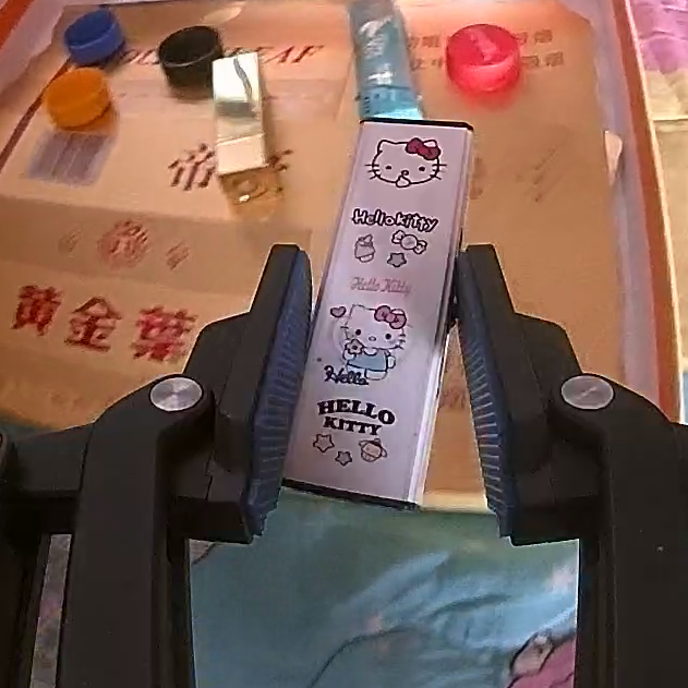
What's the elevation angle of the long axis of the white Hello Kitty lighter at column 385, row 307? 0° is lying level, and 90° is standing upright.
8 degrees
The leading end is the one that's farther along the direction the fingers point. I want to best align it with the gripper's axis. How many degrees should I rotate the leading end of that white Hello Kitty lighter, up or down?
turn it 39 degrees down
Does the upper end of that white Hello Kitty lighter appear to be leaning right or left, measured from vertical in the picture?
right
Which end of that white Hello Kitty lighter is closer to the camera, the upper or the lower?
lower
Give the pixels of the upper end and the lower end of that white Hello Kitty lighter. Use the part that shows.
column 417, row 116 and column 351, row 497
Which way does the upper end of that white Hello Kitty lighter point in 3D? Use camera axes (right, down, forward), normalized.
(0.18, -0.95, 0.23)
